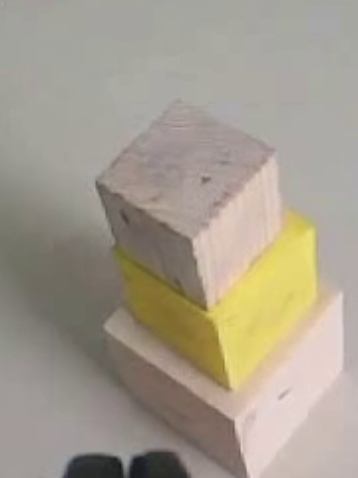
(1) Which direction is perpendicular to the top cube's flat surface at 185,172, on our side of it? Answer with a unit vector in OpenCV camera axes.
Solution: [-0.15, -0.55, -0.82]
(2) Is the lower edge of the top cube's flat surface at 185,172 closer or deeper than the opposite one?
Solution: closer
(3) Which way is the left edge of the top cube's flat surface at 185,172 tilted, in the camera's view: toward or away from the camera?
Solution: away
